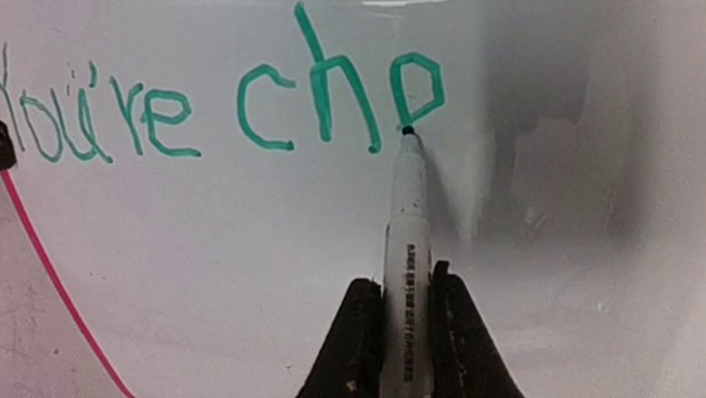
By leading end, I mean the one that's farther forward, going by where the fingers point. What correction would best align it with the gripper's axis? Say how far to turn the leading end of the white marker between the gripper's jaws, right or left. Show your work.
Ends: upper <410, 127>; lower <406, 397>
Axis, lower to upper (right, down, forward): x=0.10, y=-0.56, z=0.82
Fingers: x=0.08, y=-0.69, z=0.72
Result: turn it 1° left
